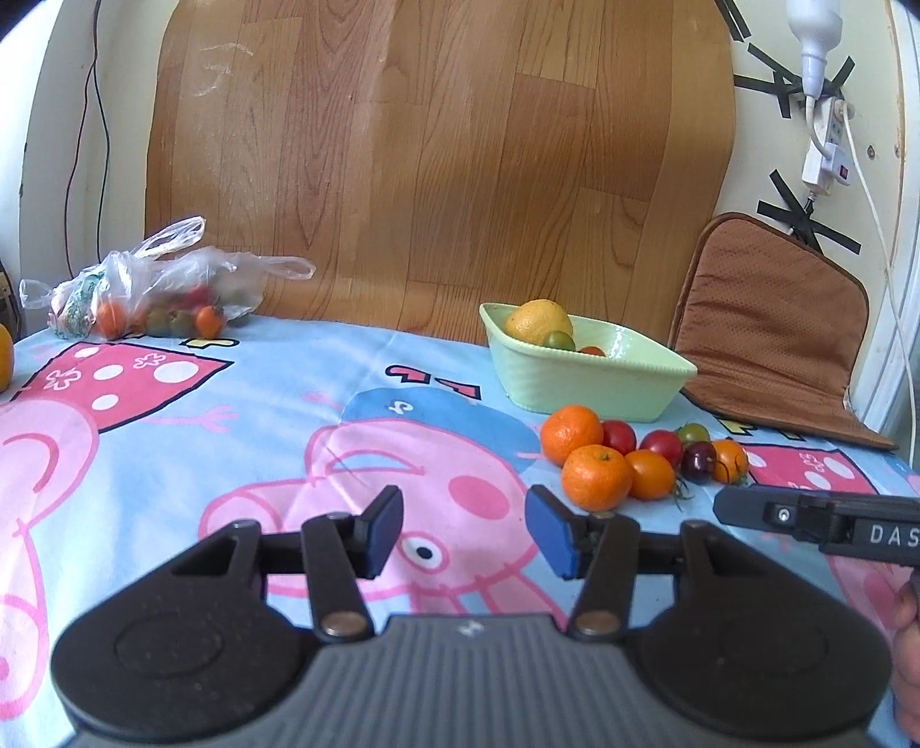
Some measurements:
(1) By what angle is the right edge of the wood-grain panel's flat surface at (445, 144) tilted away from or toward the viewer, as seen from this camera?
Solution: 7° toward
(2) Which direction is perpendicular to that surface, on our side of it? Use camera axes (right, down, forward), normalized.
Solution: x=-0.08, y=0.42, z=-0.90
